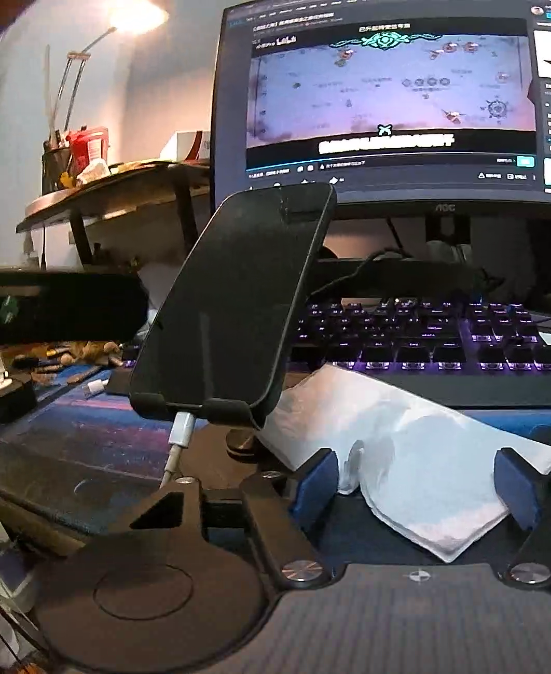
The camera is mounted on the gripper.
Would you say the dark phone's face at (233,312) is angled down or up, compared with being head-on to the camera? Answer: Up
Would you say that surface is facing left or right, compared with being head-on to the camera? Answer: Left
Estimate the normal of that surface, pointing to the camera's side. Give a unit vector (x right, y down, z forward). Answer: x=-0.29, y=-0.61, z=-0.74
